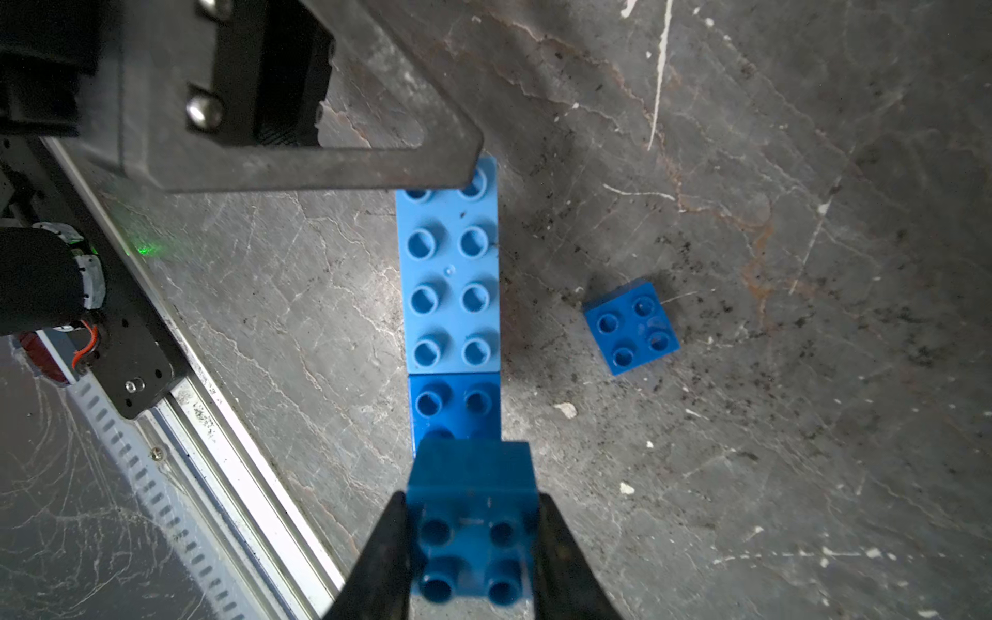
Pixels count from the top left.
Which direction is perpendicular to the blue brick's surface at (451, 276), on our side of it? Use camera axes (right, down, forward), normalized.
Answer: [0.02, 0.17, -0.99]
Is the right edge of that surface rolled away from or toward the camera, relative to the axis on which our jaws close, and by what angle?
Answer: 1° toward
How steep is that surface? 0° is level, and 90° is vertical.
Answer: 11°
